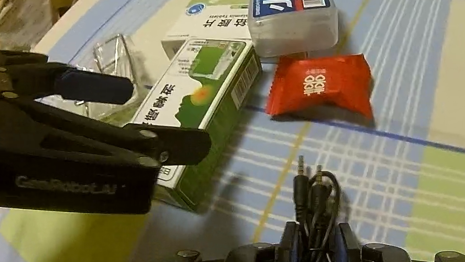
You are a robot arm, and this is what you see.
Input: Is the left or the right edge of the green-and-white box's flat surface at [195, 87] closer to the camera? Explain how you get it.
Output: Normal (right, down, forward): (-0.29, -0.57, -0.77)
Result: right
